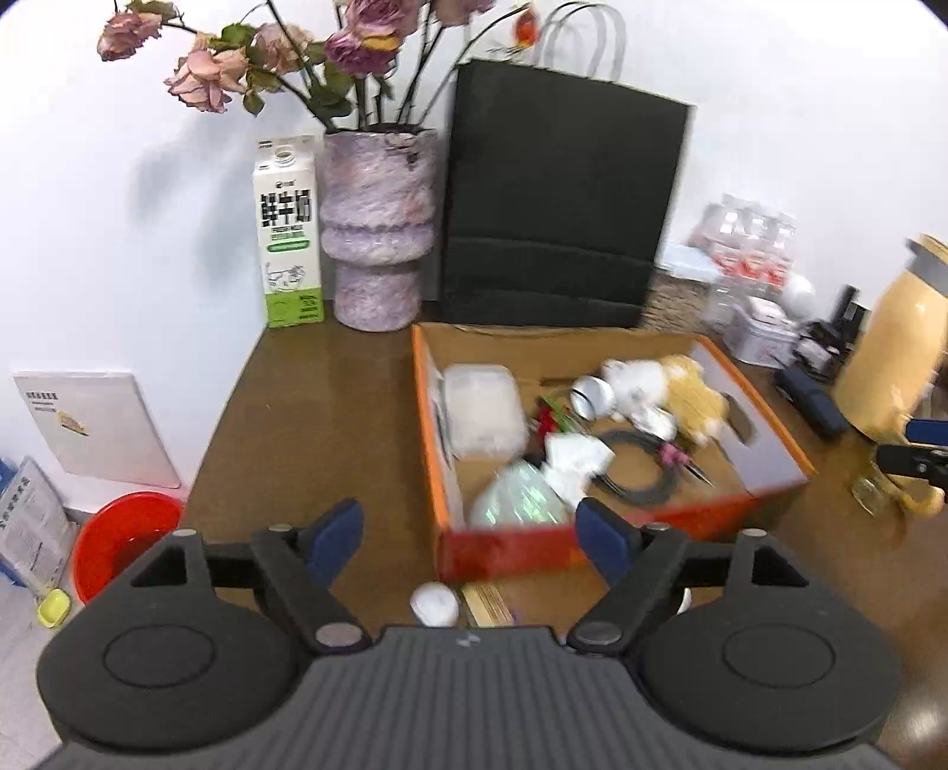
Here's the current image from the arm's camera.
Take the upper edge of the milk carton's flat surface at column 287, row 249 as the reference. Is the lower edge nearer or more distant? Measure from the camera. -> more distant
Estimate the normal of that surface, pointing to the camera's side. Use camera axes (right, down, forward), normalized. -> (0.32, 0.59, -0.74)
